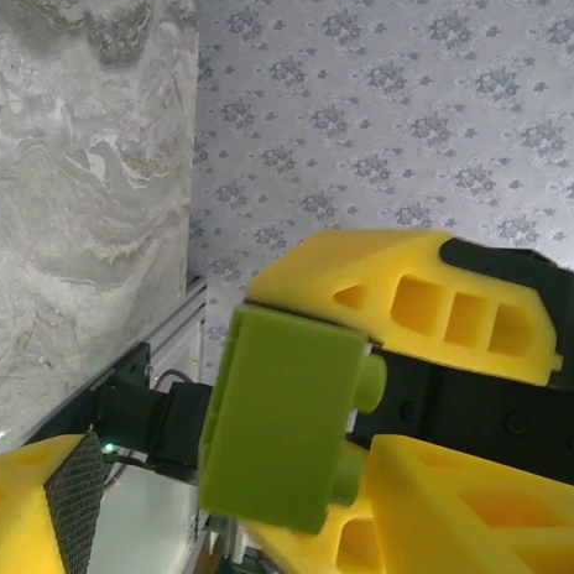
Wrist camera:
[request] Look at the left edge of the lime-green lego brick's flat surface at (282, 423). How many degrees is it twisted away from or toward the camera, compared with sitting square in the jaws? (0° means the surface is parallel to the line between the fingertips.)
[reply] 0 degrees
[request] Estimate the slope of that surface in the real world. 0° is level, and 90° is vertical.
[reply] 76 degrees
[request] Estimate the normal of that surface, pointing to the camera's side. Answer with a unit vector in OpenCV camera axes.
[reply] (0.10, -0.02, -0.99)
